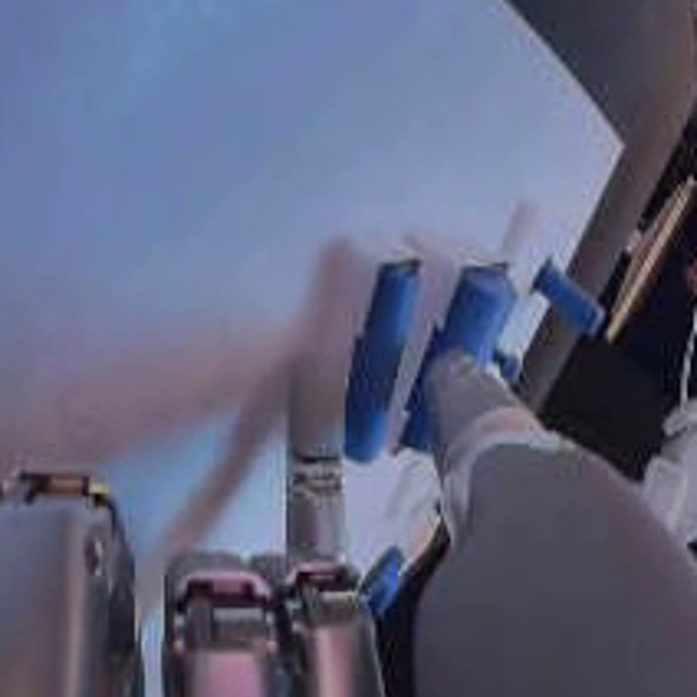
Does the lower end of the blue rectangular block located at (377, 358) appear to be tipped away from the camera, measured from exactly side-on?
yes

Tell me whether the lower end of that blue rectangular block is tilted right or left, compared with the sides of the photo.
left

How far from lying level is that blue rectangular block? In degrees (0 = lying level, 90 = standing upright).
0°

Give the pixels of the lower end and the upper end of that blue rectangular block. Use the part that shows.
(350, 460) and (405, 255)

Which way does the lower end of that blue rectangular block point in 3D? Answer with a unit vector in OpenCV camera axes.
(-0.23, 0.83, 0.50)

